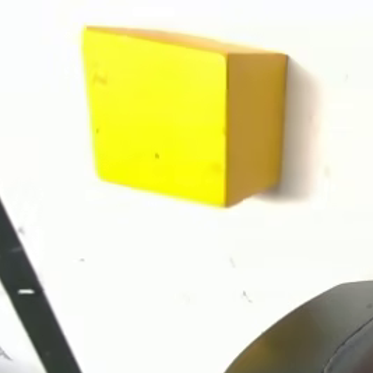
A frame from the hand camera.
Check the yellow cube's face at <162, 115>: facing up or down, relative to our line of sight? down
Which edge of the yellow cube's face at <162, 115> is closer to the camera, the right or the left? right
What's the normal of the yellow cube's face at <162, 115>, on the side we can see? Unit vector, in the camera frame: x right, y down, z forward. (-0.51, 0.23, -0.83)
